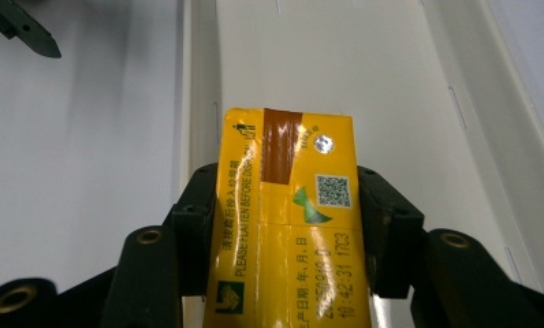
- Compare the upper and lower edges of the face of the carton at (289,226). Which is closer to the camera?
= lower
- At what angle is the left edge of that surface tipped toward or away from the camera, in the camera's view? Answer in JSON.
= {"direction": "toward", "degrees": 8}
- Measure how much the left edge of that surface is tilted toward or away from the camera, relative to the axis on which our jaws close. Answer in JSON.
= {"direction": "toward", "degrees": 1}
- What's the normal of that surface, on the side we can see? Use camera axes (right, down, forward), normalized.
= x=0.07, y=-0.41, z=-0.91
